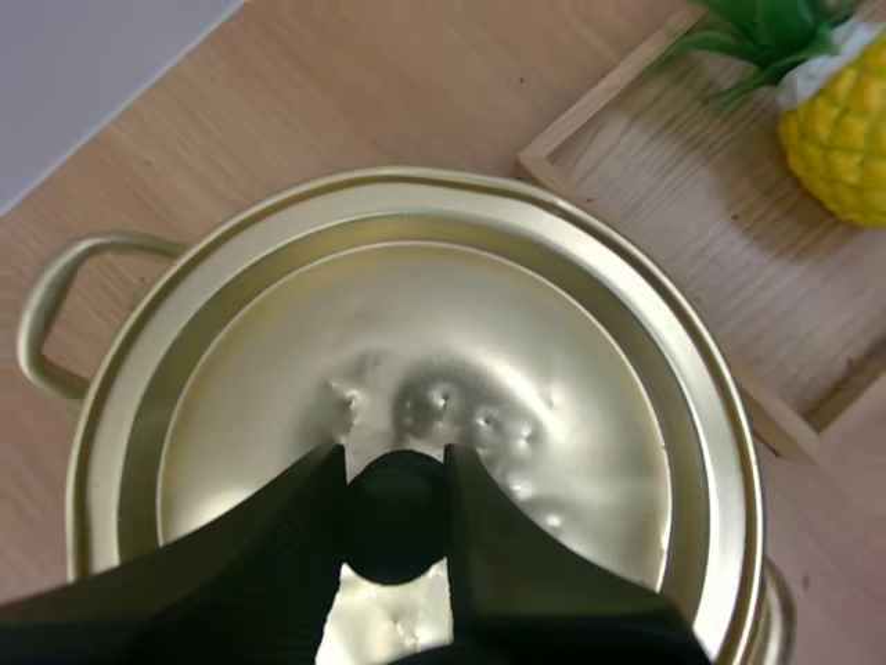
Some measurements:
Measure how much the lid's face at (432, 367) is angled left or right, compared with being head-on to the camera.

left by 5°

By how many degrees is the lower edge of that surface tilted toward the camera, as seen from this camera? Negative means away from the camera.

0

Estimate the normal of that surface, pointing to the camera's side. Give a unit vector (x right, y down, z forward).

[-0.07, -0.07, -0.99]

